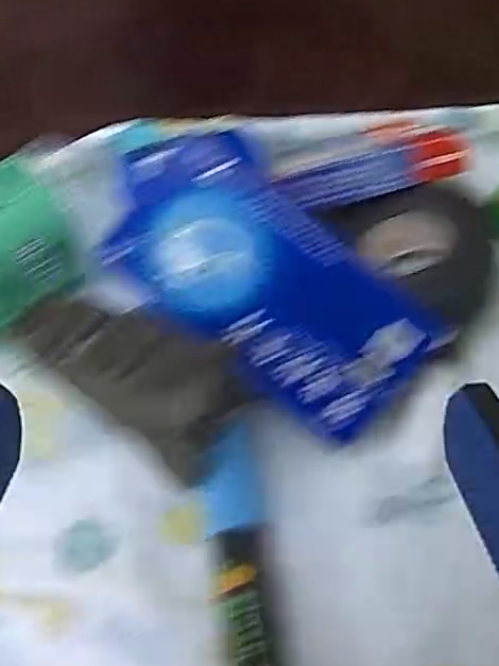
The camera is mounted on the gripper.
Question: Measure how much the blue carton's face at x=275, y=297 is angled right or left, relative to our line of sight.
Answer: Left by 2°

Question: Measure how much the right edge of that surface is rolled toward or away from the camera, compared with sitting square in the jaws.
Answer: Toward by 5°

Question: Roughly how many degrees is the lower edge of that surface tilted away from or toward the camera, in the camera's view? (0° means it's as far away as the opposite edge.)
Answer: Away by 9°

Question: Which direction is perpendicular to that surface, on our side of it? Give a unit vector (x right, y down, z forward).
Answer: x=-0.07, y=0.21, z=-0.97

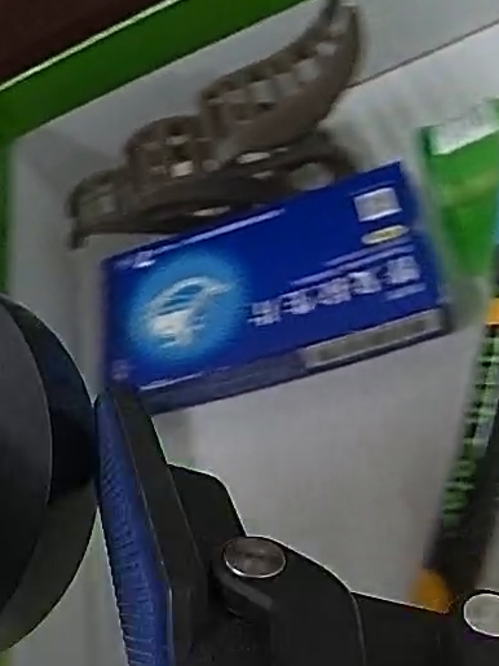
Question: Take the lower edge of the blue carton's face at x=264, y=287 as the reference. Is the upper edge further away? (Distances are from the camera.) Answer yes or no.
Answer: Yes

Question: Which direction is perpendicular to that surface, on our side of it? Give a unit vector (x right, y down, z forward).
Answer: x=-0.31, y=-0.45, z=-0.83

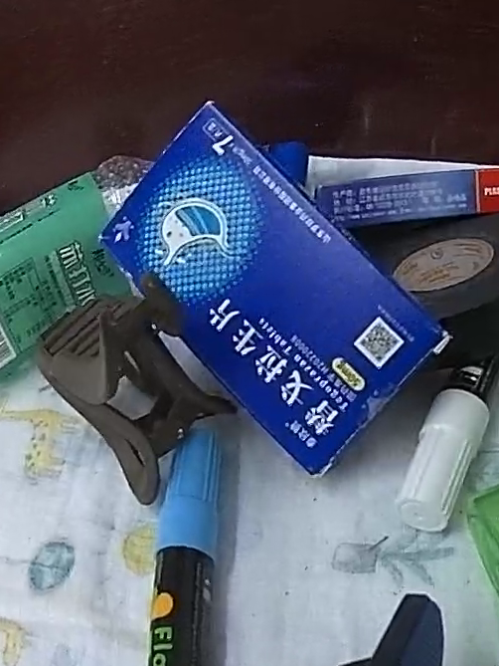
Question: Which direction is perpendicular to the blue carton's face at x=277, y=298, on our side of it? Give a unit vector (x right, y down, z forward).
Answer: x=-0.37, y=-0.02, z=-0.93

